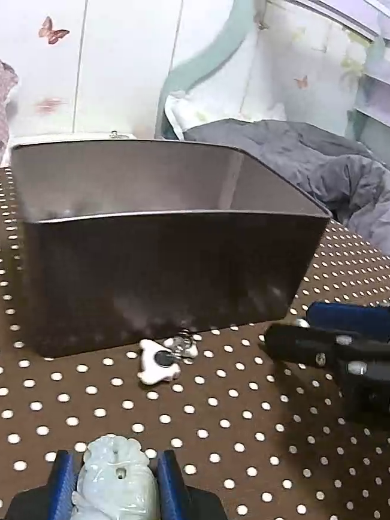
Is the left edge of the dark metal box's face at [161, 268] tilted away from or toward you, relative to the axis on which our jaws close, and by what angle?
17 deg toward

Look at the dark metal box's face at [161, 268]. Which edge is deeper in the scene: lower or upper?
lower

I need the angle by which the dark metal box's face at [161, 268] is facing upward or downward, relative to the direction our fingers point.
37 deg down

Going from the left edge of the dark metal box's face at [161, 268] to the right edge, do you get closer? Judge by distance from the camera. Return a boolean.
false

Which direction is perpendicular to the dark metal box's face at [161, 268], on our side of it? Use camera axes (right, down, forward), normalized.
x=0.43, y=0.57, z=-0.70

